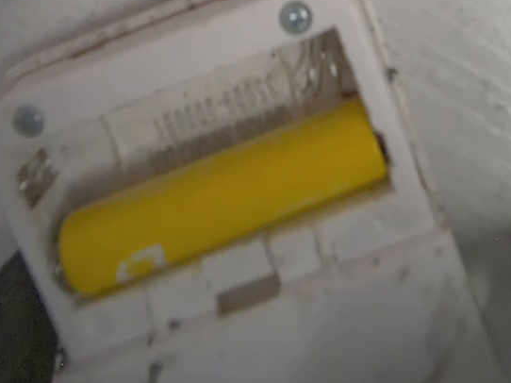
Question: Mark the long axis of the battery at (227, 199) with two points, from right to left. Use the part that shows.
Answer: (377, 135) and (61, 271)

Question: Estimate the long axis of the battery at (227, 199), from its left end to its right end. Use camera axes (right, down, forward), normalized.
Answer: x=0.92, y=-0.34, z=-0.19

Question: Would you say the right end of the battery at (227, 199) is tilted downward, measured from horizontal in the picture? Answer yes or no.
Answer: no

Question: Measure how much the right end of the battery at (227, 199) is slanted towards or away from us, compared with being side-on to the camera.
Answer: towards us by 14 degrees

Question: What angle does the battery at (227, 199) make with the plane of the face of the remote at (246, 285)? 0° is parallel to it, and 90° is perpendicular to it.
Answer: 1 degree

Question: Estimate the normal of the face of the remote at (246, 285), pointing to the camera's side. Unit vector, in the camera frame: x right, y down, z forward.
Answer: x=-0.08, y=0.34, z=-0.94

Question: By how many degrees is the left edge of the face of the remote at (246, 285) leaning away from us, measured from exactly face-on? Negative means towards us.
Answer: 6

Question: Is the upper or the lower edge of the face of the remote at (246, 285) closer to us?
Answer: the upper edge

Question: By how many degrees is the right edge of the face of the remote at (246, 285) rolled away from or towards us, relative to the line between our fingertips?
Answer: towards us by 3 degrees

